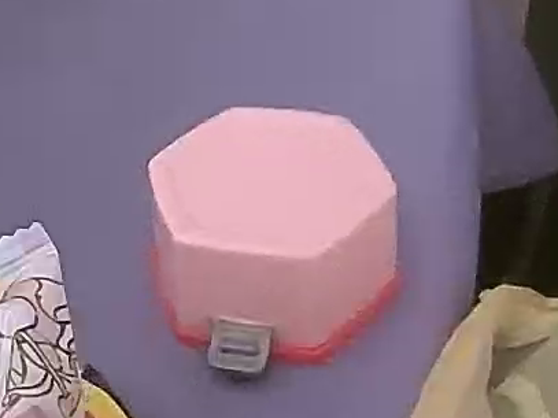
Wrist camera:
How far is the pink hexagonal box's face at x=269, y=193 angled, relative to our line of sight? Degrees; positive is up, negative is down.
50
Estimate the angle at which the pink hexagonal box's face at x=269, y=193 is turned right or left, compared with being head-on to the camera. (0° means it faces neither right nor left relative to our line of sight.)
left by 4 degrees
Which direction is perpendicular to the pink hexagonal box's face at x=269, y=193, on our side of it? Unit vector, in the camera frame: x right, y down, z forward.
(-0.04, -0.75, -0.66)
